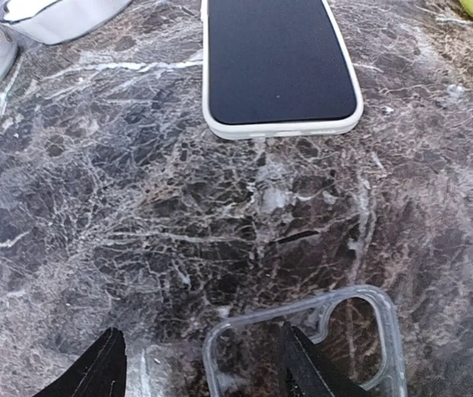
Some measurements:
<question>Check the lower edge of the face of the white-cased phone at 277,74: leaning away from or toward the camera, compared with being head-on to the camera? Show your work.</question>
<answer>Normal (right, down, forward): x=-0.12, y=-0.27, z=-0.96
Result: Toward the camera.</answer>
